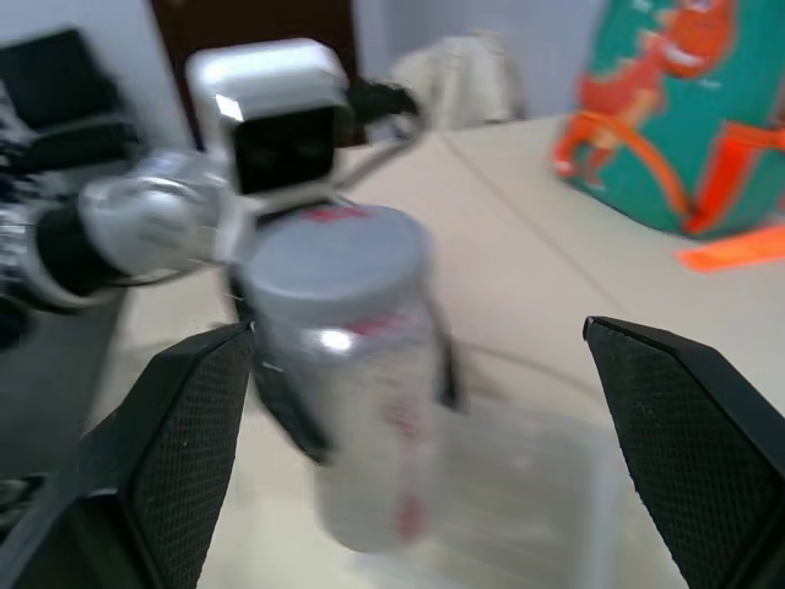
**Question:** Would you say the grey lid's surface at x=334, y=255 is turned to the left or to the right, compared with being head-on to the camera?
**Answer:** Left.

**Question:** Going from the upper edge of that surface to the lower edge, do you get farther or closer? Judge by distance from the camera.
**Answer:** Closer.

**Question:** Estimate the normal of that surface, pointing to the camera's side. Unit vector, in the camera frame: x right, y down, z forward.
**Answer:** [-0.12, -0.78, -0.62]

